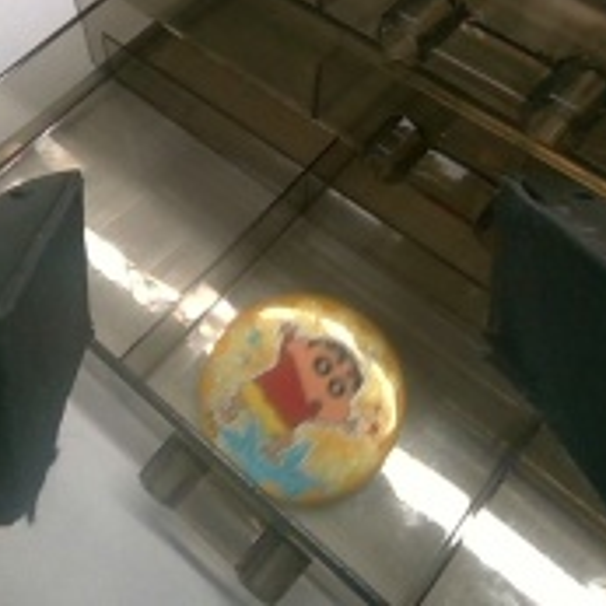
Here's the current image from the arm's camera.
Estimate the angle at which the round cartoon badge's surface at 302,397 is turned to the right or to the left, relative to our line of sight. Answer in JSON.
{"direction": "left", "degrees": 3}
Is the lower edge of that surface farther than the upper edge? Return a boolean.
false
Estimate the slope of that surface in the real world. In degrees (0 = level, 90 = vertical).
10 degrees
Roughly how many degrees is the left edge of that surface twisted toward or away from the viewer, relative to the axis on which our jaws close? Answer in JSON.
{"direction": "away", "degrees": 9}
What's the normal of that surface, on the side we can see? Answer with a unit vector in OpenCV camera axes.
x=-0.05, y=-0.29, z=-0.96
